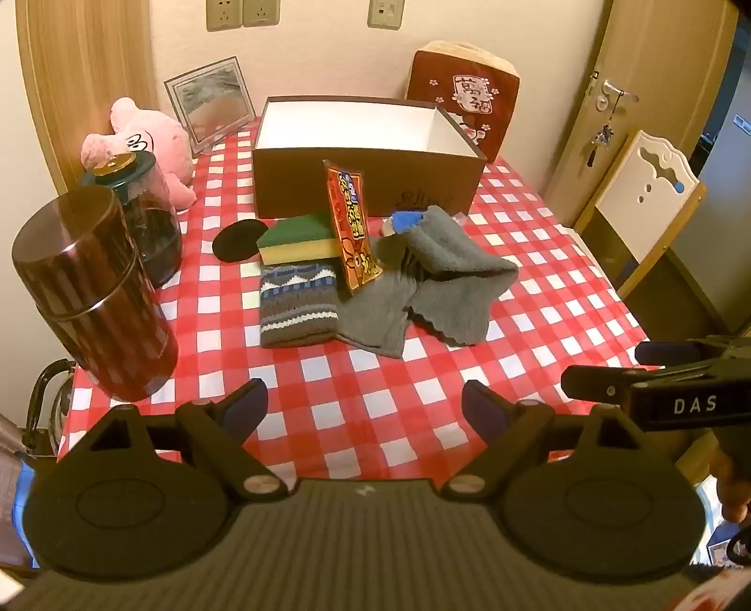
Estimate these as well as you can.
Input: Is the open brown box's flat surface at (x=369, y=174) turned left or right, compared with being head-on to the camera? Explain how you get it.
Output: Normal (right, down, forward): [0.16, 0.79, -0.59]
Result: Right
